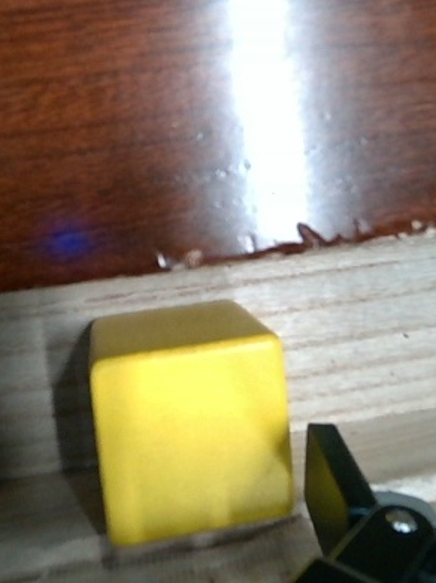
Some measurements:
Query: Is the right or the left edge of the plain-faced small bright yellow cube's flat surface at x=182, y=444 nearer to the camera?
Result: Left
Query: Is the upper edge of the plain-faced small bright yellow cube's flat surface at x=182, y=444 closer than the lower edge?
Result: Yep
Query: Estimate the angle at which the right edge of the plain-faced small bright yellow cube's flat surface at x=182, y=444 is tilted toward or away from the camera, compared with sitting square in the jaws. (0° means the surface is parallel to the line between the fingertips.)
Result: 7° away
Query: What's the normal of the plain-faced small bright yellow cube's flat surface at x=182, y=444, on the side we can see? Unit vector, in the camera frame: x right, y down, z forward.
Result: x=0.20, y=0.16, z=-0.97
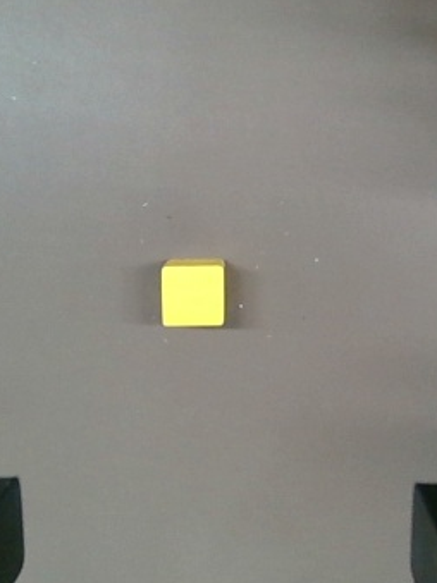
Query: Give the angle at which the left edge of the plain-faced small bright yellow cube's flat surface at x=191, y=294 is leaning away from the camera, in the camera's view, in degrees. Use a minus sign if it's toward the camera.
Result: 5
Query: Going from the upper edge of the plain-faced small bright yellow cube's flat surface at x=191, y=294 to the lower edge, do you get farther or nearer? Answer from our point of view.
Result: Farther
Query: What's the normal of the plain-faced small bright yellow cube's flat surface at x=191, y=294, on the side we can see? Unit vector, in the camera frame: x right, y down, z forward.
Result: x=-0.05, y=0.16, z=-0.98
